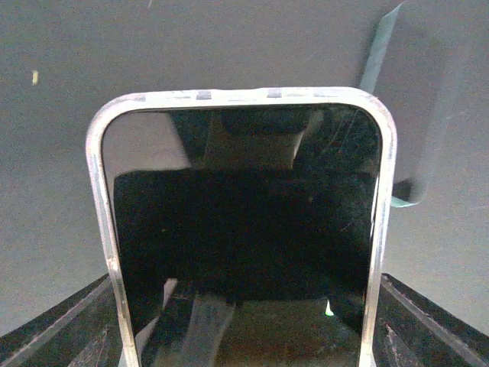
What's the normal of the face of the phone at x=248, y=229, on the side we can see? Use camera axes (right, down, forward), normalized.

(-0.01, 0.19, -0.98)

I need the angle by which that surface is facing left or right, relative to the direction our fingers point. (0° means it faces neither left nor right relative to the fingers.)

Right by 1 deg

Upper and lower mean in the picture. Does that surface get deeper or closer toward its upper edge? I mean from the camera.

Closer

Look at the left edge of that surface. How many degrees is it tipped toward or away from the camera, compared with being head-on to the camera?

0 deg

